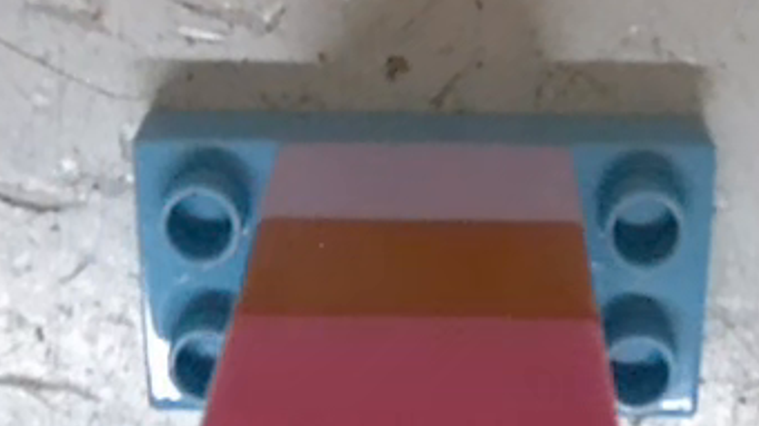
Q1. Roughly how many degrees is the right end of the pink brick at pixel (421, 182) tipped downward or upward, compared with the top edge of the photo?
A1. Downward by 1°

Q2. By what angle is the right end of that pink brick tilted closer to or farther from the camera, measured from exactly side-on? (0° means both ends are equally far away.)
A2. Farther from the camera by 2°

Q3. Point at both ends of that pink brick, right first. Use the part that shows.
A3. (581, 185) and (262, 179)

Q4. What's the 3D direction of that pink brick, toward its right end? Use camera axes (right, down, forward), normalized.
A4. (1.00, 0.02, 0.01)

